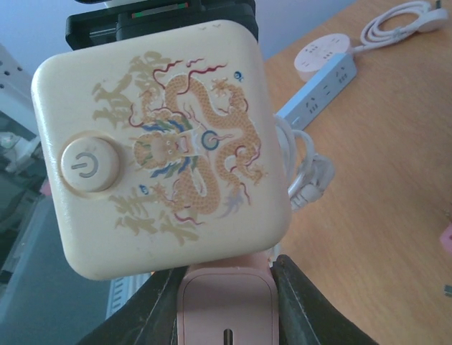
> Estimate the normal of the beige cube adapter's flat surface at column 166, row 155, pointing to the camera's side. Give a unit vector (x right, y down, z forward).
[-0.01, 0.06, -1.00]
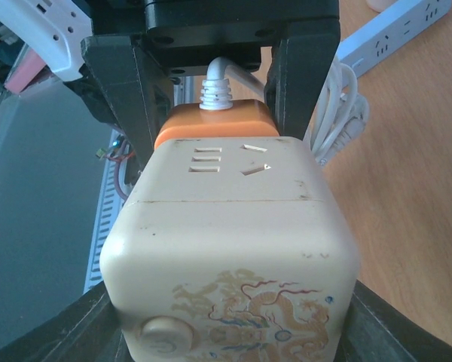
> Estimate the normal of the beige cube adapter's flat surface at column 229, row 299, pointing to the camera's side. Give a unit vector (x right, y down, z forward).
[-0.03, 0.44, -0.90]
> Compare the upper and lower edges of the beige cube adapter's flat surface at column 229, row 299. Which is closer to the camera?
Upper
